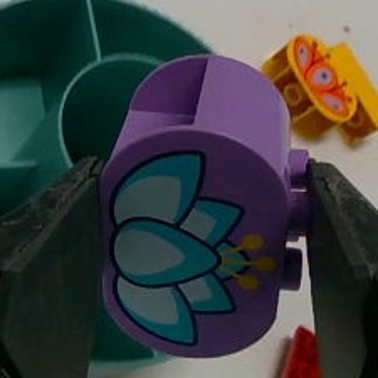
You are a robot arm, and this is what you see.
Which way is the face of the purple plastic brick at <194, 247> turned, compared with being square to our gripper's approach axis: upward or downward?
upward

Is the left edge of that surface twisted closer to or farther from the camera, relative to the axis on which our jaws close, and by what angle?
5 deg farther from the camera

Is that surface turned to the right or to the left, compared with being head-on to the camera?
to the left

